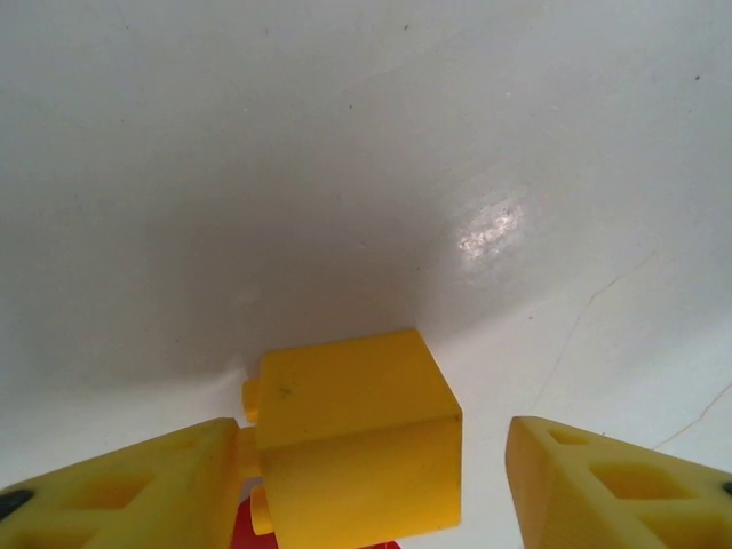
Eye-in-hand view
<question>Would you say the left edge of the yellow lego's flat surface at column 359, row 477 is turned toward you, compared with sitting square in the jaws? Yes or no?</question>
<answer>Yes</answer>
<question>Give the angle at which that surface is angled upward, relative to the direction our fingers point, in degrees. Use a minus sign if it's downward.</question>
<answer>2</answer>
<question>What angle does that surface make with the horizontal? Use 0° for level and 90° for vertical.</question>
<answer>1 degree</answer>
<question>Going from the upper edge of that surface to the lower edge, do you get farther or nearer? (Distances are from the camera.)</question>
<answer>Farther</answer>
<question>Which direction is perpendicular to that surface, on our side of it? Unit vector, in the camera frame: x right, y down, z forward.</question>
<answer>[0.16, 0.39, -0.91]</answer>
